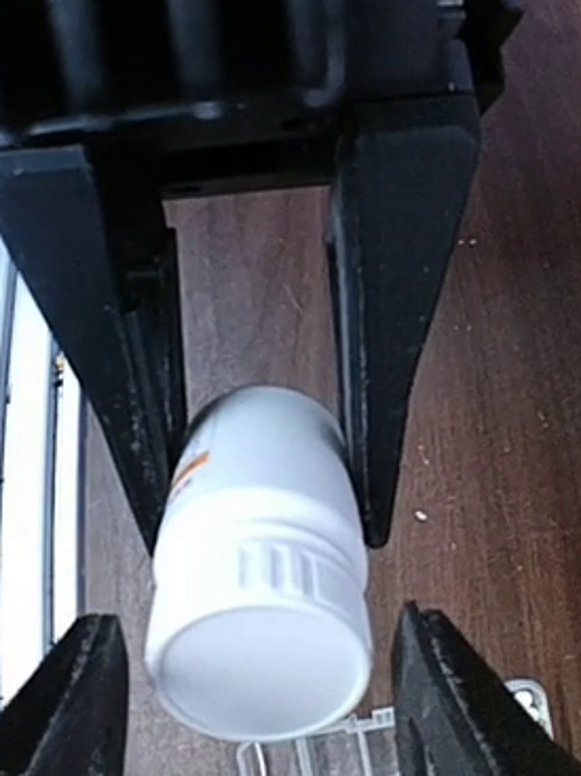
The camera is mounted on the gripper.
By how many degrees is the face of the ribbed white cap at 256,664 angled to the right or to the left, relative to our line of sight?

to the right by 2 deg

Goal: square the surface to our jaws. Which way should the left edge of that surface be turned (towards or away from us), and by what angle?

turn it away from us by 1 deg

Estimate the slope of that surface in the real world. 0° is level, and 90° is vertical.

40 deg

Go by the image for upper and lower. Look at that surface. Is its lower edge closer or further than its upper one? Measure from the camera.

further

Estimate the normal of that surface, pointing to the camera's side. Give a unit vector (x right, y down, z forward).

(0.06, 0.41, -0.91)

